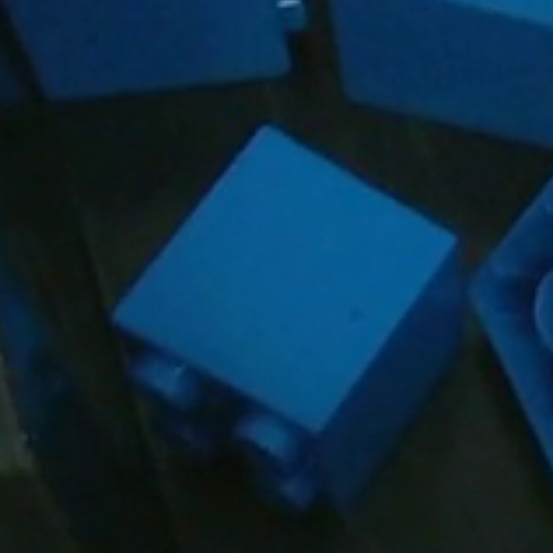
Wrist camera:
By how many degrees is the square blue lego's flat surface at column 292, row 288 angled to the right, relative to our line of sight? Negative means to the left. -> -6
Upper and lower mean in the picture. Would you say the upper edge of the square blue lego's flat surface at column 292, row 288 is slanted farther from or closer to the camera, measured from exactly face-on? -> Farther.
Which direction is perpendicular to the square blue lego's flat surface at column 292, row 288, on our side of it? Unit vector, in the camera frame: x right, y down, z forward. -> (-0.10, -0.50, -0.86)
